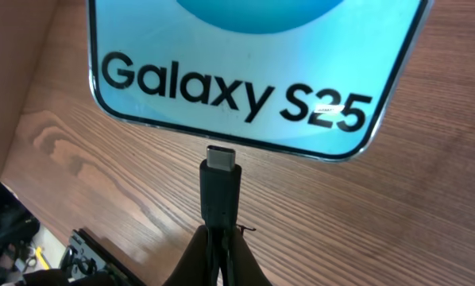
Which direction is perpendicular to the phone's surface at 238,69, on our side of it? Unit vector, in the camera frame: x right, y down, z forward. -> x=-0.09, y=0.30, z=-0.95
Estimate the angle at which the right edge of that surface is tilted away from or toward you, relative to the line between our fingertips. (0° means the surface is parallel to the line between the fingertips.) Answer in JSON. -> {"direction": "toward", "degrees": 9}
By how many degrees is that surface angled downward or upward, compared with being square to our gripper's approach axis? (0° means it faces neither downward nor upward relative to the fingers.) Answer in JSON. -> {"direction": "up", "degrees": 7}
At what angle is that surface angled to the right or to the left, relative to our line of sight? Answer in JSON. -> {"direction": "left", "degrees": 5}
